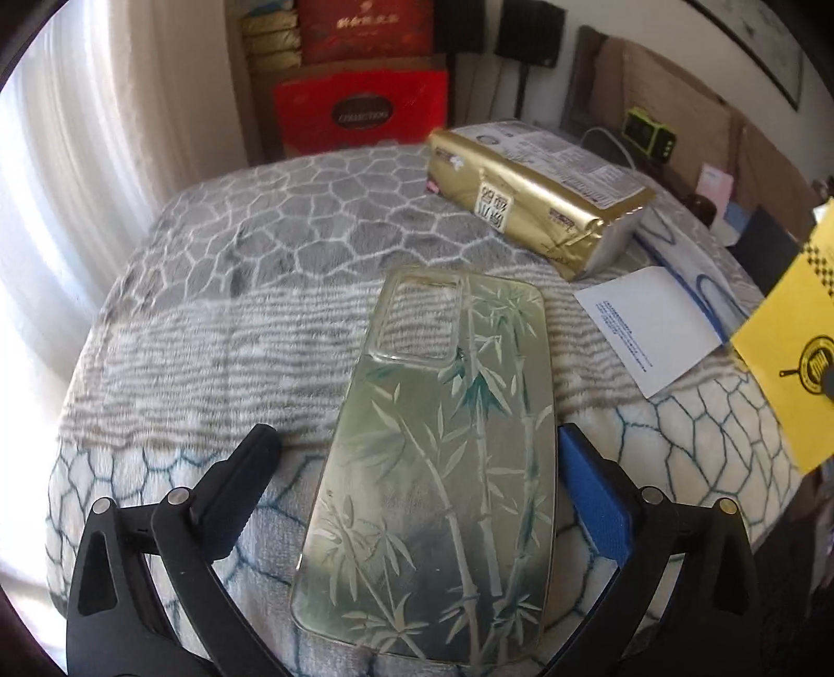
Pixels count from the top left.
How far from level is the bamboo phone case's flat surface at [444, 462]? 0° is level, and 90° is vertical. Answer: 6 deg
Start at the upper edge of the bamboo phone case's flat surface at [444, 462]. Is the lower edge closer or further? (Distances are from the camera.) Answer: closer
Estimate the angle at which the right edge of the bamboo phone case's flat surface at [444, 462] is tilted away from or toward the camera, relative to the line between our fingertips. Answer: toward by 1 deg
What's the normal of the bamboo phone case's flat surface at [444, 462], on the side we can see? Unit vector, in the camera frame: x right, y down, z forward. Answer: (0.00, -0.69, -0.73)
